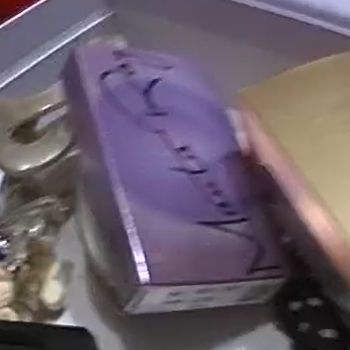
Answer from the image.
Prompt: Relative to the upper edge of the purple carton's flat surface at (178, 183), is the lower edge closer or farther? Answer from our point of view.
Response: Closer.

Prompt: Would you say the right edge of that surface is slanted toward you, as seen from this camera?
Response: No.

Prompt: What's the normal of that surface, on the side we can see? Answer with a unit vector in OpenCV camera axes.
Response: (0.37, -0.59, -0.72)

